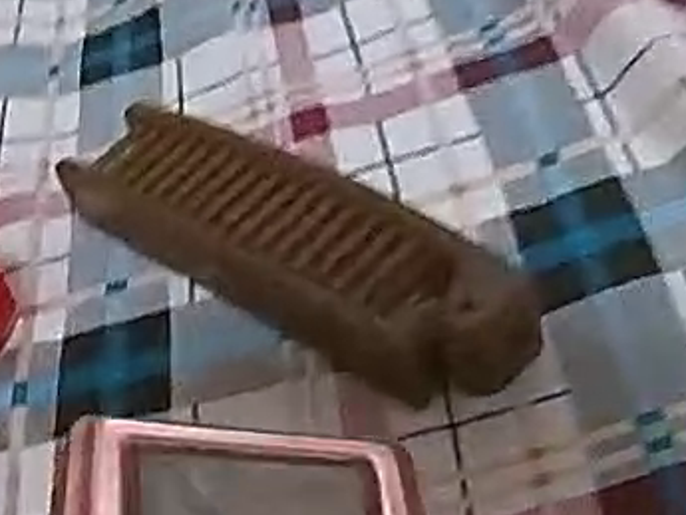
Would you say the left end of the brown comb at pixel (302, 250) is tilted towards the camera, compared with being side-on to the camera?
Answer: No
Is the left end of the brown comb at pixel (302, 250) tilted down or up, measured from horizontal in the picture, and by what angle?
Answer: 27° up
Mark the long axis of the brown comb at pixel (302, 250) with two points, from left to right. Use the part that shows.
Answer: (73, 134) and (529, 369)
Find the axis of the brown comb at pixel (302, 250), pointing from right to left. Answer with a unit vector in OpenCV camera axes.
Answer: x=-0.68, y=-0.35, z=0.65
